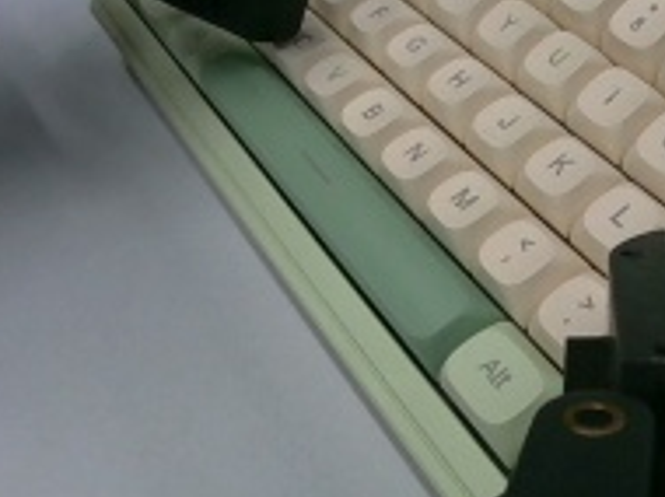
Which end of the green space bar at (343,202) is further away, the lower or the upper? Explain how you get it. Ends: lower (471,348); upper (198,37)
Axis, upper to lower (right, down, forward): (0.44, 0.57, -0.69)
Result: Upper
